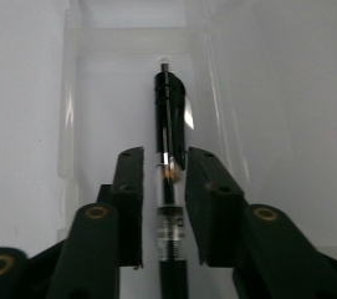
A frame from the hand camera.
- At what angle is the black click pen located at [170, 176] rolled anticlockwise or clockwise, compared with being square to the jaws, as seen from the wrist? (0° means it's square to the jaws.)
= 2° clockwise.
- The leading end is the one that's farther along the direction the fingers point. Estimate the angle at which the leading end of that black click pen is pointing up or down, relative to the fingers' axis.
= 54° up.
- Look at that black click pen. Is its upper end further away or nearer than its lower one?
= Further away.
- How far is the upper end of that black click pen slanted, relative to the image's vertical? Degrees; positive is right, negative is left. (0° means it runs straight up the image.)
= 0
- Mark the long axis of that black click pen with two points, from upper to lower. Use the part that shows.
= [170, 63] and [169, 298]
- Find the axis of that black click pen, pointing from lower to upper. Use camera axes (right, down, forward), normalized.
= (0.00, -0.95, 0.32)
